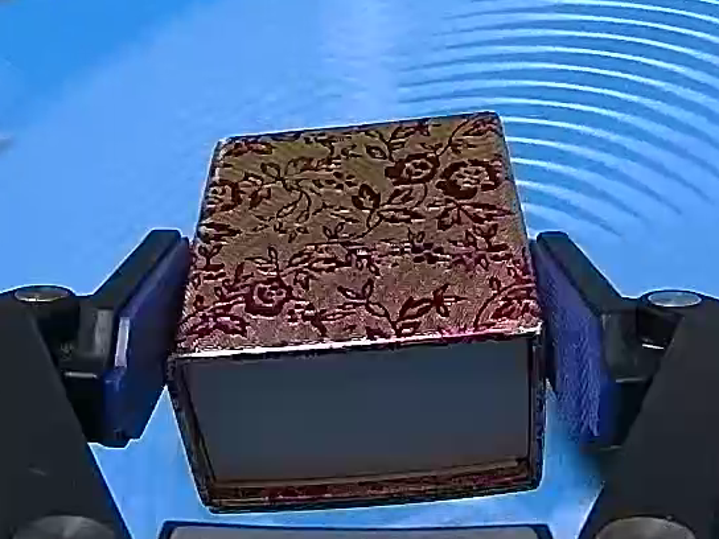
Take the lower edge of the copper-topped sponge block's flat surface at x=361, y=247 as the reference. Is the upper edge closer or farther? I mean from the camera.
farther
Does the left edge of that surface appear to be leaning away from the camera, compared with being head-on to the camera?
yes
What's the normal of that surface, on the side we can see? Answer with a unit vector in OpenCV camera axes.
[-0.12, -0.69, -0.71]
